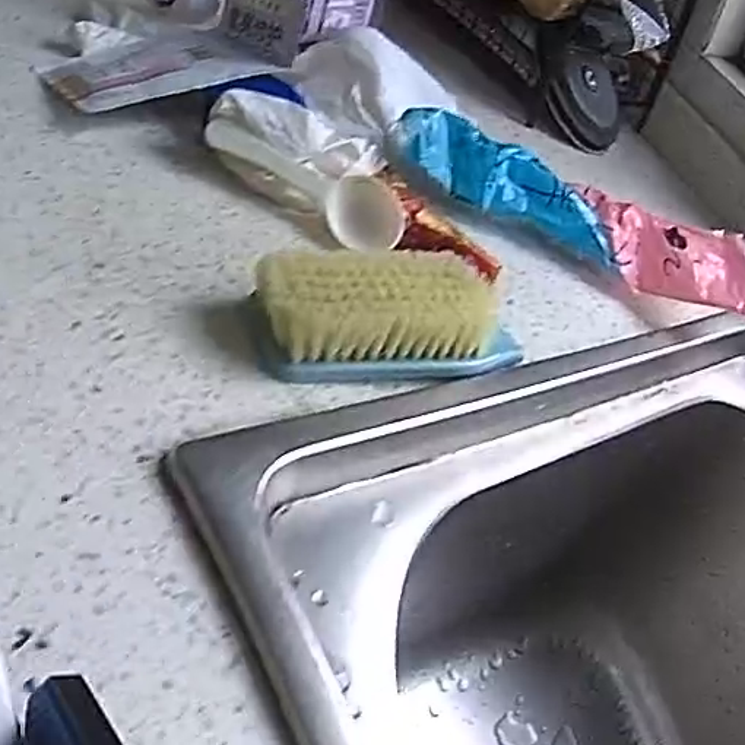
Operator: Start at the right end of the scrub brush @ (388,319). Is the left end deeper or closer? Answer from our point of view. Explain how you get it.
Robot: Ends: left (256,323); right (519,316)
Axis, right to left (right, down, forward): [-0.85, 0.05, -0.52]
Result: Closer.
